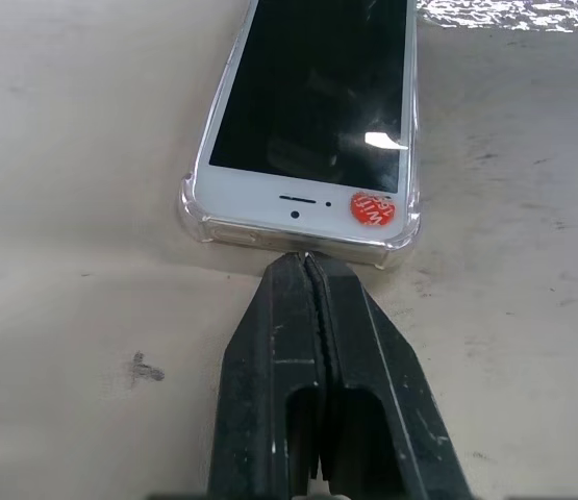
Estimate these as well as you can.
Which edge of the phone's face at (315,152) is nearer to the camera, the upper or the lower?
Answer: the lower edge
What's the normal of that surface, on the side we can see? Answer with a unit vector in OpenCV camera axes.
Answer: x=0.07, y=-0.41, z=-0.91
